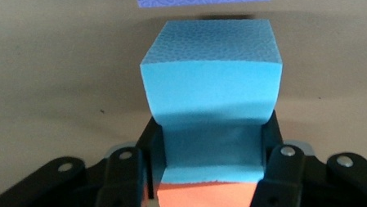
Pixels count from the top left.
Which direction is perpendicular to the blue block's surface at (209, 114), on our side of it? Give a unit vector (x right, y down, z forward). [-0.15, 0.49, -0.86]
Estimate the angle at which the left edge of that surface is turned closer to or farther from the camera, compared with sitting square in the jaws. Farther from the camera by 1°
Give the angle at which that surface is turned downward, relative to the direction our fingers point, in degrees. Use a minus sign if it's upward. 7
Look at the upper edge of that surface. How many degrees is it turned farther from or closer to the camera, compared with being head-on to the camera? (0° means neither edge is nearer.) Closer to the camera by 31°
